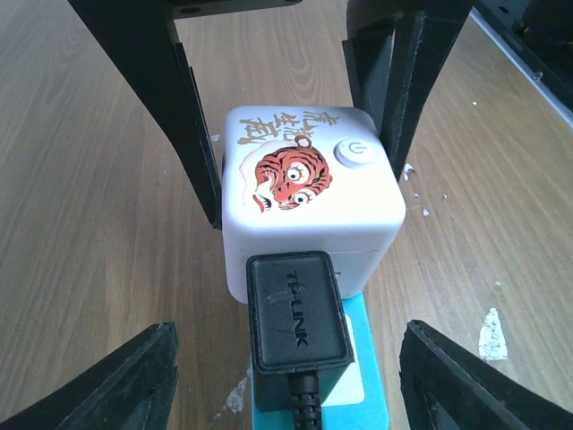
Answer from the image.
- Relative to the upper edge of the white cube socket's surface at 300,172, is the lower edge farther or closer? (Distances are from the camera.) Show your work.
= Normal (right, down, forward): [0.09, -0.59, -0.81]
Result: closer
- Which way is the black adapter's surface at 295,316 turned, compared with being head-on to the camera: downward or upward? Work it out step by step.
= Normal (right, down, forward): [0.04, -0.61, -0.79]
Result: up
